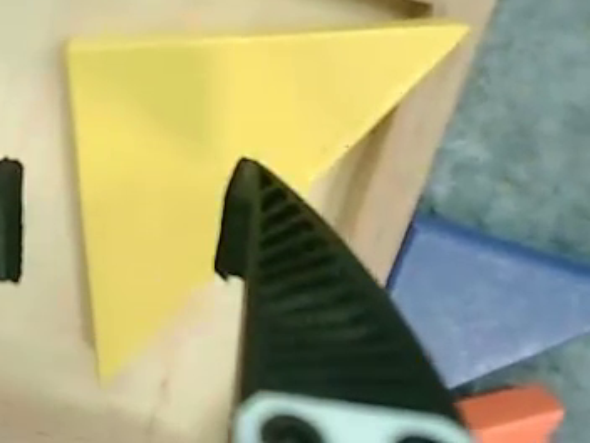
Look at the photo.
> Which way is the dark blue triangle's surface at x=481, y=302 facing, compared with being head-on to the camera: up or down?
down
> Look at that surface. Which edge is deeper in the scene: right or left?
the right edge
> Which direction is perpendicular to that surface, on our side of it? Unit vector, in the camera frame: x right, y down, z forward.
[0.16, 0.41, -0.90]
